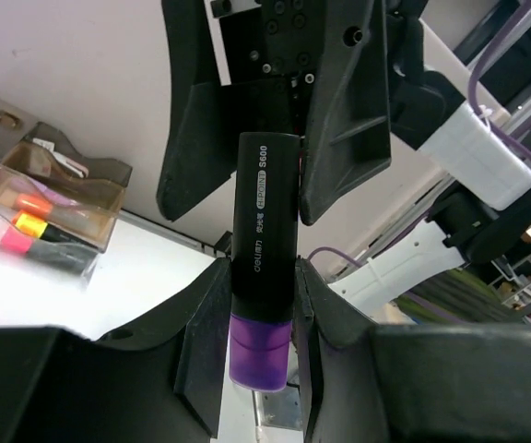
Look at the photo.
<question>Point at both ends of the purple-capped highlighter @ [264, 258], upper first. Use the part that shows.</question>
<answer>[270, 133] and [257, 391]</answer>
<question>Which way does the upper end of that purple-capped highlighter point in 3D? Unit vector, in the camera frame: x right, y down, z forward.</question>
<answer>(0.05, -0.99, -0.11)</answer>
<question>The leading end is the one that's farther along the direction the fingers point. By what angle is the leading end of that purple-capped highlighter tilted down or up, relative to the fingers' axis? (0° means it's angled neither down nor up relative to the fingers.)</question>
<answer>46° up</answer>
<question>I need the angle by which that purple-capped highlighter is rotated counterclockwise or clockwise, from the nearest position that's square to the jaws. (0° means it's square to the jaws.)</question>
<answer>5° clockwise</answer>
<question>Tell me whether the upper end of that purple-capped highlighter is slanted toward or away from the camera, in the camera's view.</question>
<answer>toward</answer>
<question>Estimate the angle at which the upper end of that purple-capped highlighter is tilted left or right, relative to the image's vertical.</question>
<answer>3° right</answer>
